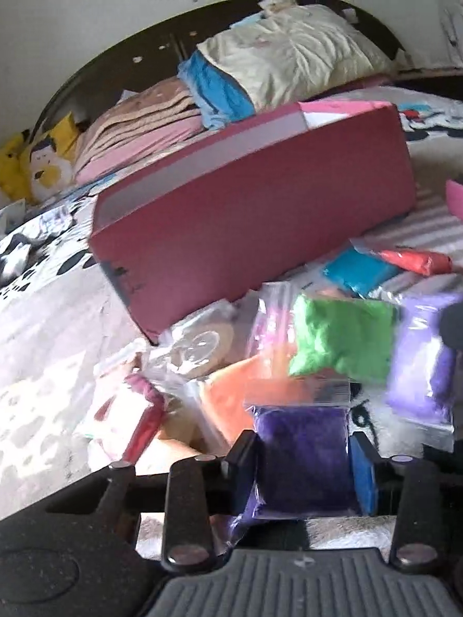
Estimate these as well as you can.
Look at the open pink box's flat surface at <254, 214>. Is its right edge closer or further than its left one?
further
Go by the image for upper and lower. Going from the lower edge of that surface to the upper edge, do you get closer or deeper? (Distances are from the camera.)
closer
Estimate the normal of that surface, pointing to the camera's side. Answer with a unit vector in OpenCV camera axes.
[0.28, 0.43, -0.86]
